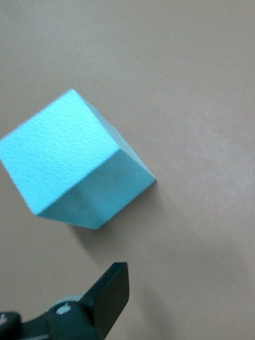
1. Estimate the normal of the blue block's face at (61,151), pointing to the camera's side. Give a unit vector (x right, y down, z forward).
[-0.40, -0.31, -0.86]
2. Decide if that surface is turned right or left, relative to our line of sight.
Left
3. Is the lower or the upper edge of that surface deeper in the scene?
Upper
